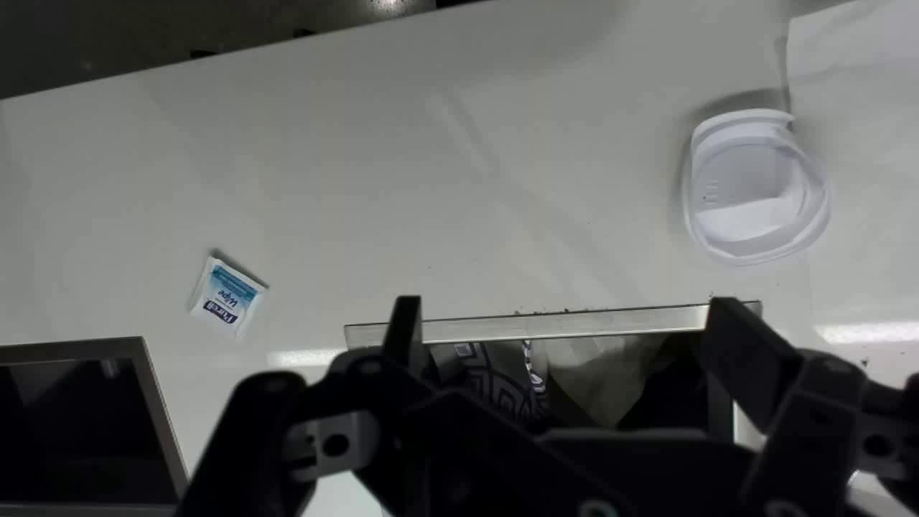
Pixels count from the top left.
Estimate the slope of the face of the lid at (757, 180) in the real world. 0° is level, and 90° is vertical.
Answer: 3°
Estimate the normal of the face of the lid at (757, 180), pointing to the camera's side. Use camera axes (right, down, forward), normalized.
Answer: (-0.23, 0.21, -0.95)
